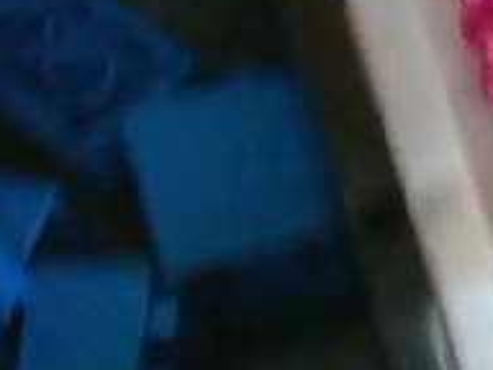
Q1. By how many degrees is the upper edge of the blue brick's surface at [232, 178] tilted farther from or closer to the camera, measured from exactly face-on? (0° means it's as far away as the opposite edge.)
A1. Farther by 27°

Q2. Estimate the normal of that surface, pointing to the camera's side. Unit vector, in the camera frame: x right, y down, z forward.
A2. (-0.20, -0.44, -0.87)

